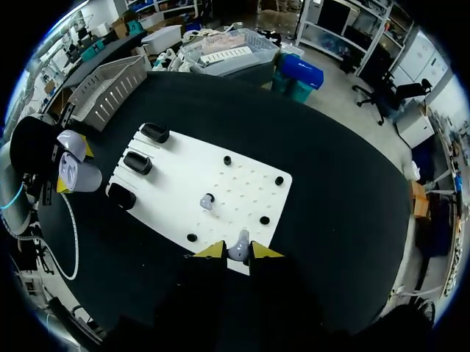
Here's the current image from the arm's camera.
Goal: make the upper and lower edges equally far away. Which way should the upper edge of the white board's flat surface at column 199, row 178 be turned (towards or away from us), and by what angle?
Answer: Turn it 19° towards us
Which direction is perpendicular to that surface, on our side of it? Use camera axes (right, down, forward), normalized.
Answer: x=-0.01, y=-0.33, z=-0.94
